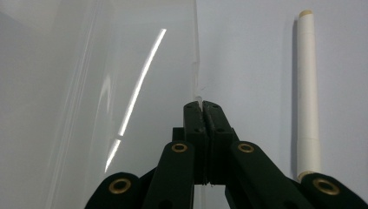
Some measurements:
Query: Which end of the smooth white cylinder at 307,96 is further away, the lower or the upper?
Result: Upper.
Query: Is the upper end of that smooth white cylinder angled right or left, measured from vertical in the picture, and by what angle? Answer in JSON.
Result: {"direction": "left", "degrees": 1}
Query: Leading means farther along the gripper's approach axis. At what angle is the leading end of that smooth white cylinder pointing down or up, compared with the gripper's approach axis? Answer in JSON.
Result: {"direction": "up", "degrees": 51}
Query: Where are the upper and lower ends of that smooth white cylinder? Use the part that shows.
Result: 304,11 and 308,181
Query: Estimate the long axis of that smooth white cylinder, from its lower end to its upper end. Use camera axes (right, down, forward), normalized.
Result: (0.22, -0.90, 0.37)
